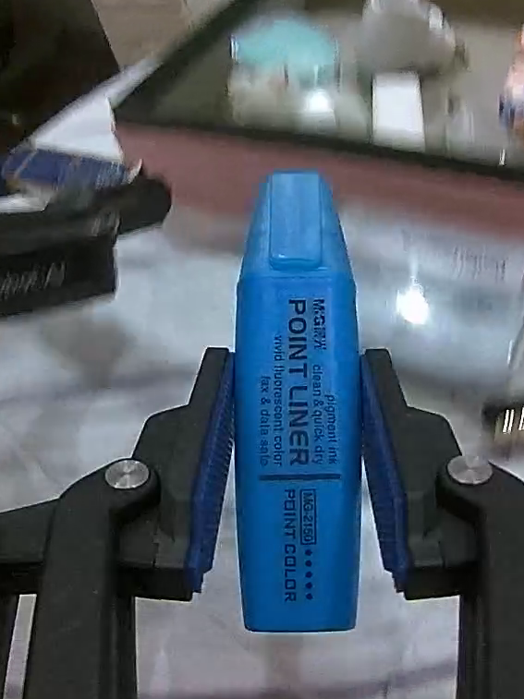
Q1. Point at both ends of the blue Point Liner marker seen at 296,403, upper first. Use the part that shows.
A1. 297,172 and 295,632

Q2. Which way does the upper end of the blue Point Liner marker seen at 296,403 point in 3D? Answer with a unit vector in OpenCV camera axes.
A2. (0.02, -0.97, 0.22)

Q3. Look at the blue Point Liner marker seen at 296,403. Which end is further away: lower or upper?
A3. The upper end

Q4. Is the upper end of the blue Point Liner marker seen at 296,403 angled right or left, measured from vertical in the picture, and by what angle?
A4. 0 degrees

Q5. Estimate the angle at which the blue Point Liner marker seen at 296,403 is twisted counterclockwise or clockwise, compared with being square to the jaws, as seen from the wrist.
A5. 0 degrees

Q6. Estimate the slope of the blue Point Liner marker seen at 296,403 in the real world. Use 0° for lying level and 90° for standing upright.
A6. 19 degrees

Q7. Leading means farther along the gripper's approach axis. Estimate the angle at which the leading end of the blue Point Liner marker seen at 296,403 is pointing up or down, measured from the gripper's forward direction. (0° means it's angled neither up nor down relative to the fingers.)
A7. 50 degrees up

